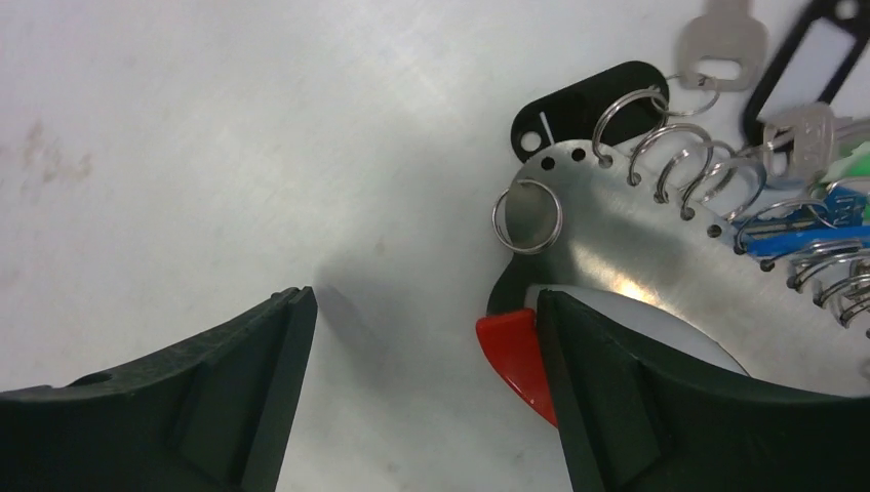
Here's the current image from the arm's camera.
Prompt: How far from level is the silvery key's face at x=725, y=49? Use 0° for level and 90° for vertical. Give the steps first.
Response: Normal (right, down, forward): x=-0.09, y=0.21, z=-0.97
Up: x=-0.09, y=0.21, z=-0.97
Result: 0°.

